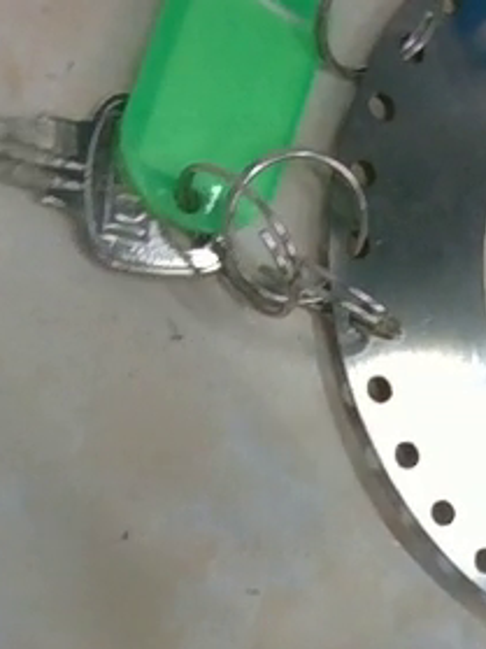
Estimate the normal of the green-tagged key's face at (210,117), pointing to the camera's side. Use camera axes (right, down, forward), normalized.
x=0.33, y=-0.04, z=-0.94

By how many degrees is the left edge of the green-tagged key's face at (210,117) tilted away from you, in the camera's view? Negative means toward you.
-19

